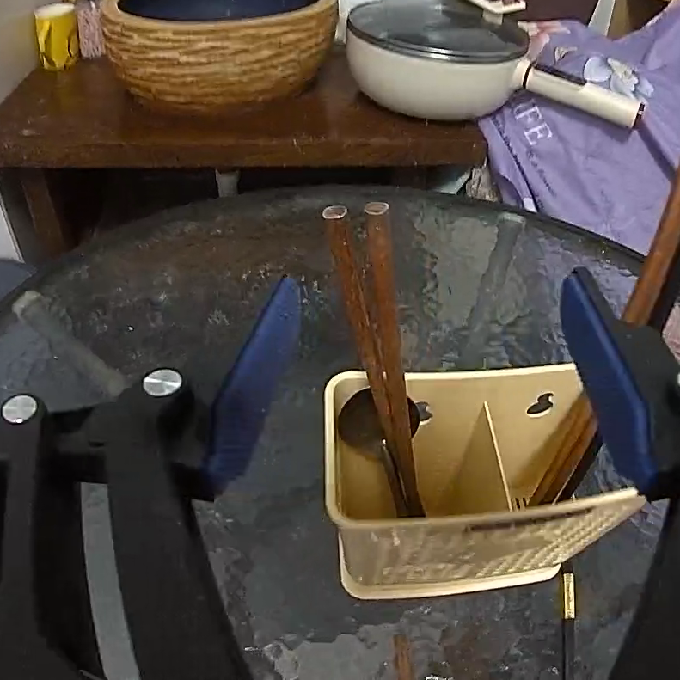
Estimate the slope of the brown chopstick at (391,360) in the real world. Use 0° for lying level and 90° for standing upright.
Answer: 79°
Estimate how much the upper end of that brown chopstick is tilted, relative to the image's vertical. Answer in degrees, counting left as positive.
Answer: 8
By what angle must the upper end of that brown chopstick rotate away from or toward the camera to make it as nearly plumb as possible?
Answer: Turn it 5° toward the camera
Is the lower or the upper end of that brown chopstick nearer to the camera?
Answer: The upper end
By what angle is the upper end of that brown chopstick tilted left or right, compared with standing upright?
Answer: 10° left
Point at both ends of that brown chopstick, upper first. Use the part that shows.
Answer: (373,202) and (414,516)
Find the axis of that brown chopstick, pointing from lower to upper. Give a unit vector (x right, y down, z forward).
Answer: x=-0.14, y=-0.72, z=-0.68
